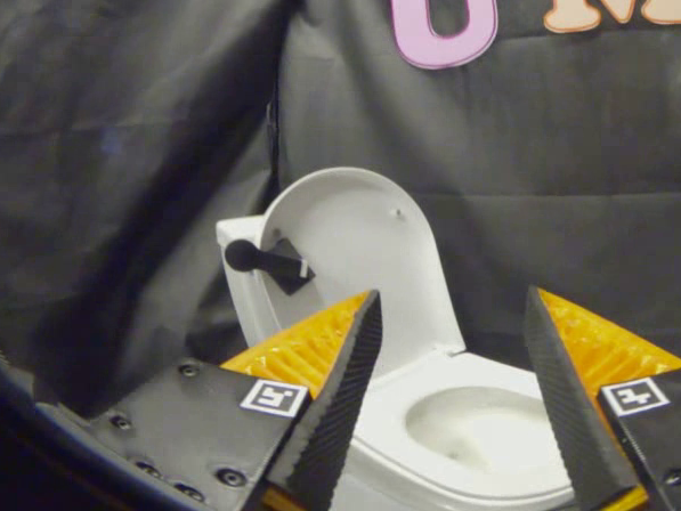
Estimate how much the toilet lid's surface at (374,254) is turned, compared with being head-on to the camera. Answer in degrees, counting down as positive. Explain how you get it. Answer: Normal (right, down, forward): x=0.55, y=0.04, z=-0.83
Result: 2
